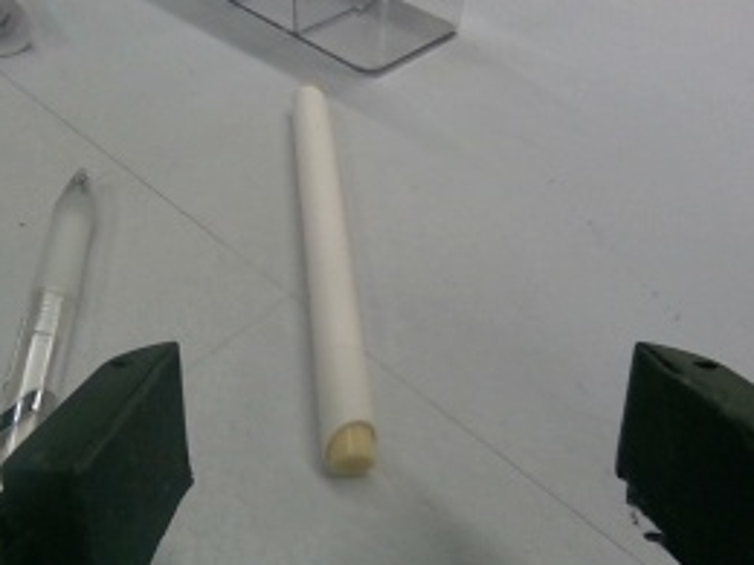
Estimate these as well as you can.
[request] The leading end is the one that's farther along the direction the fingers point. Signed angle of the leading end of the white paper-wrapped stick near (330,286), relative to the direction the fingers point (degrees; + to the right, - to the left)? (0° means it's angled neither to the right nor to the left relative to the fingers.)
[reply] -7
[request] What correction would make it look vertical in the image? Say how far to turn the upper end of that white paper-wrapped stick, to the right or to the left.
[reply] Turn it right by 7 degrees.
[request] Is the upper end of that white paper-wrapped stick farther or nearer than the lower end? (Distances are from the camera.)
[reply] Farther.
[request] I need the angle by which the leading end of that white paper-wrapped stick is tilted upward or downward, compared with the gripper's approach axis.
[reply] Up by 33 degrees.
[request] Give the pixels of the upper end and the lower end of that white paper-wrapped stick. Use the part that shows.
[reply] (307,87) and (352,474)
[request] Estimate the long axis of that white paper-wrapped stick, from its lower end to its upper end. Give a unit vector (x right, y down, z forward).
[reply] [-0.13, -0.71, 0.69]
